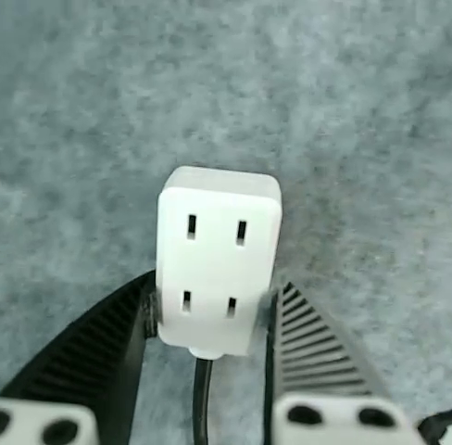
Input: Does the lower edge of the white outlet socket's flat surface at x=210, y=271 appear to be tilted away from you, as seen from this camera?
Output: Yes
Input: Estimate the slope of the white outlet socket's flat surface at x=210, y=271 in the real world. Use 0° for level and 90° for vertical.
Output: 9 degrees
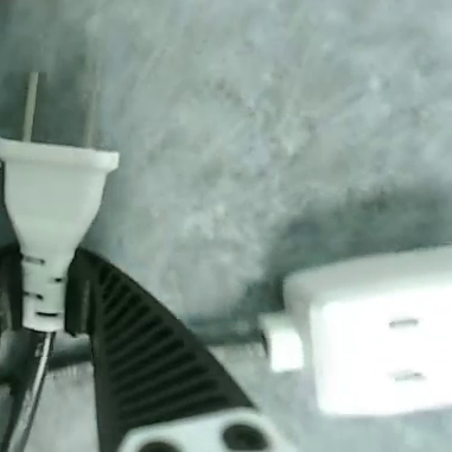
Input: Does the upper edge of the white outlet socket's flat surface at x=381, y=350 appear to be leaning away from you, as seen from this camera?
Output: No
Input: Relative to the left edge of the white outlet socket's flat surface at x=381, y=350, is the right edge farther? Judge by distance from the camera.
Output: Yes
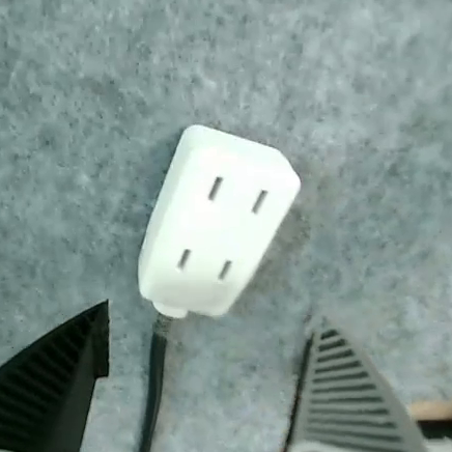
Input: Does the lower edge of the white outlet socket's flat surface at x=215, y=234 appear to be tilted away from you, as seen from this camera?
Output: Yes
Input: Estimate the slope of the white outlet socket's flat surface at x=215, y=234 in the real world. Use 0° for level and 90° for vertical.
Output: 4 degrees
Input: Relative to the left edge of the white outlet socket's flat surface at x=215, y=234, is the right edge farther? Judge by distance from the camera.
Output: Yes
